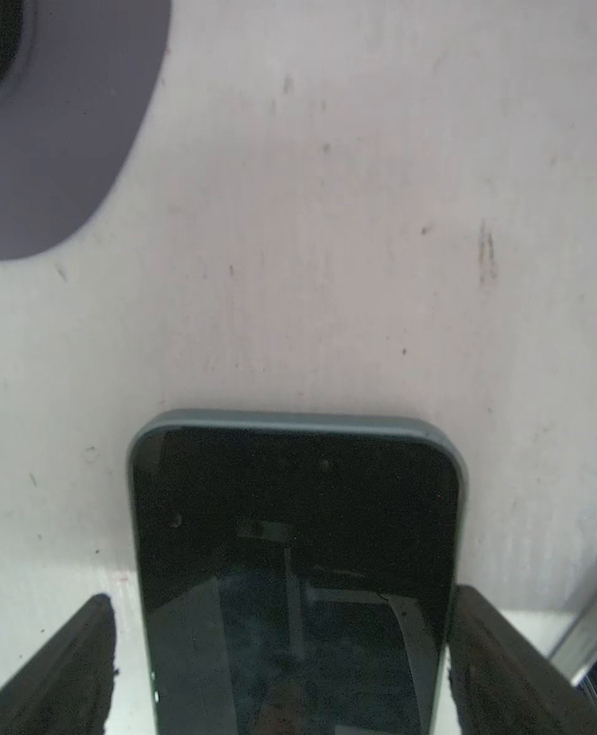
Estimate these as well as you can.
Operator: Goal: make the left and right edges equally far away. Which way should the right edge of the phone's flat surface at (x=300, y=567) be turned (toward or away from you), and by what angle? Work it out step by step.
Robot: Normal (right, down, forward): [-0.01, 0.26, -0.97]
Result: turn it 2 degrees away from me
